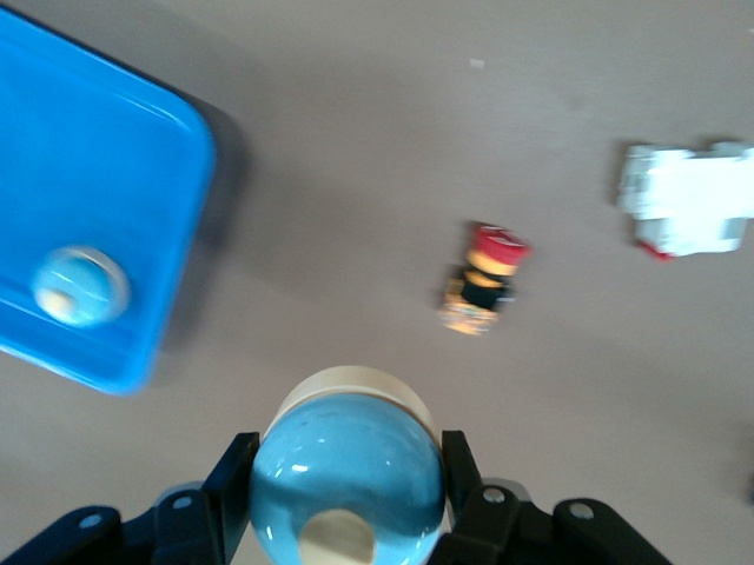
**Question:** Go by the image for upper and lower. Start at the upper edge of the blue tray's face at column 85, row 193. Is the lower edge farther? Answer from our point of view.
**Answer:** Yes

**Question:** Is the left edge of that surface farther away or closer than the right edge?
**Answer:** Farther away

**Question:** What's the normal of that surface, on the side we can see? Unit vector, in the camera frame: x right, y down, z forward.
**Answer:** [-0.11, 0.38, -0.92]

